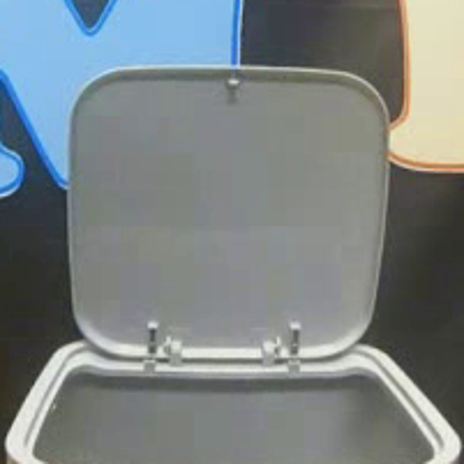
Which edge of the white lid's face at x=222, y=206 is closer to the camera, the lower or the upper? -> upper
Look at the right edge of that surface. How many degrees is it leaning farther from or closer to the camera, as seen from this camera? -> 7 deg farther
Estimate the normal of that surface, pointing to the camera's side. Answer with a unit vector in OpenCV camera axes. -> x=0.12, y=0.25, z=-0.96
